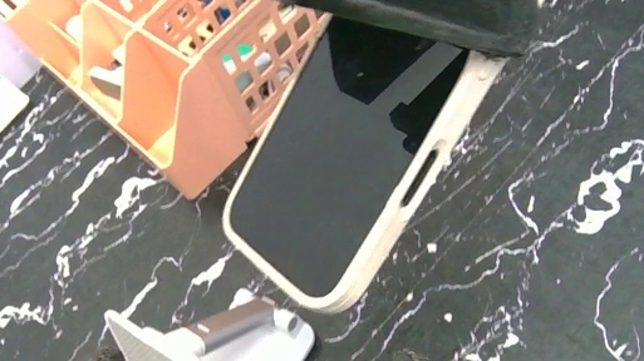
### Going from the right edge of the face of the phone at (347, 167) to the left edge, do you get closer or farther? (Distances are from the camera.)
Farther.

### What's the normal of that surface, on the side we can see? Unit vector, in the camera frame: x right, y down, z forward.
(-0.63, -0.34, -0.70)

